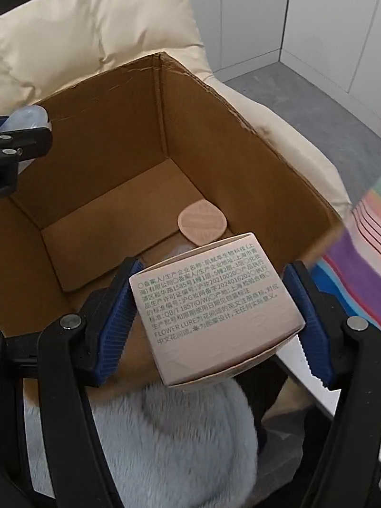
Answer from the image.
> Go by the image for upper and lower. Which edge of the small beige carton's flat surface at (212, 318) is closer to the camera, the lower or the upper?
the lower edge
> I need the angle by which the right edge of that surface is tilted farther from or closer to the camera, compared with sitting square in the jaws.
closer to the camera by 1 degree
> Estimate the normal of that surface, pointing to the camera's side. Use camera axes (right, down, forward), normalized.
x=-0.06, y=-0.49, z=-0.87
